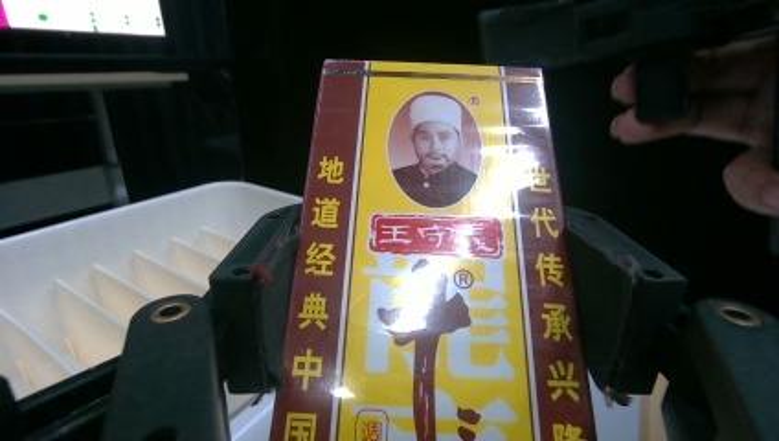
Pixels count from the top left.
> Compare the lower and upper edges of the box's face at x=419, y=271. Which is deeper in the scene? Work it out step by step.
Normal (right, down, forward): [0.00, -0.44, -0.90]
Result: Upper.
